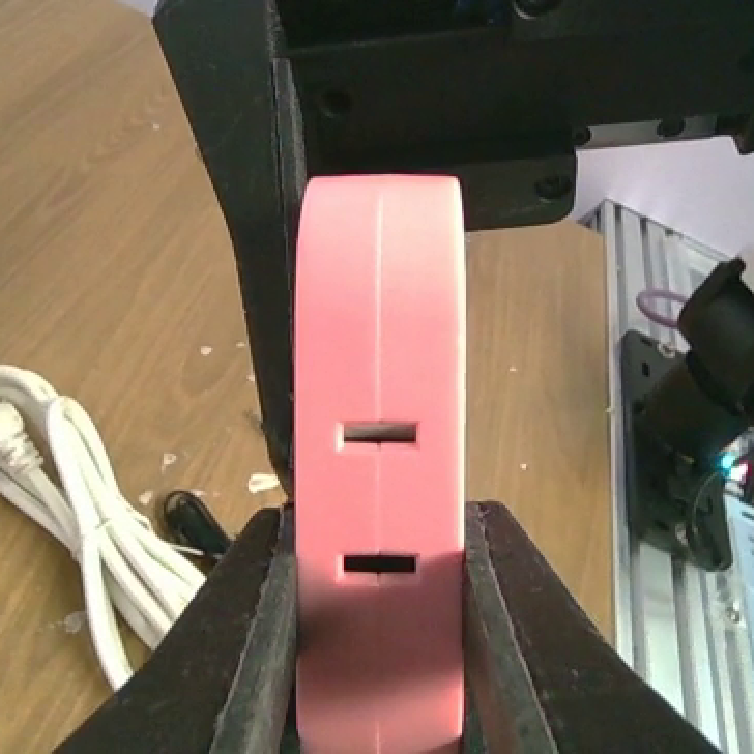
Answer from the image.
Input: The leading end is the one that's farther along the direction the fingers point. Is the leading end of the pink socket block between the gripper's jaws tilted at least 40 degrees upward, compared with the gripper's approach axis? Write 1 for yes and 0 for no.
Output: 1
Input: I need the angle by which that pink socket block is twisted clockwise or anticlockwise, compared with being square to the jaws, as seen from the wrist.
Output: 1 degree clockwise
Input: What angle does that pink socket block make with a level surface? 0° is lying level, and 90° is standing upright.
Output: 43 degrees
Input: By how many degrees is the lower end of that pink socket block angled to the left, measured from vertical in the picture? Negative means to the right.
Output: 0
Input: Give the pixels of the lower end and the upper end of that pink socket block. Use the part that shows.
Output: (x=375, y=753) and (x=378, y=177)
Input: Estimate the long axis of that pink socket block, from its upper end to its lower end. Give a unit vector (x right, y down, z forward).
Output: (0.00, 1.00, 0.07)
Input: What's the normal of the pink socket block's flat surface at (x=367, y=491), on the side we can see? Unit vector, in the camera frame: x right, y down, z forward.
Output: (-0.04, 0.08, -1.00)
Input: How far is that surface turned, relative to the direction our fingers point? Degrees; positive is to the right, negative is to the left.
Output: -2
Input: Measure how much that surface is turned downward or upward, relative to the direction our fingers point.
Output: 29 degrees up
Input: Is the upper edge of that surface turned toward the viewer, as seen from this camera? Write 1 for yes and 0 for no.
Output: 1
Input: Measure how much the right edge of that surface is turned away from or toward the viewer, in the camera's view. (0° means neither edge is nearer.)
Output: 3 degrees toward
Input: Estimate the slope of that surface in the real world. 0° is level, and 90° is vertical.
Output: 52 degrees
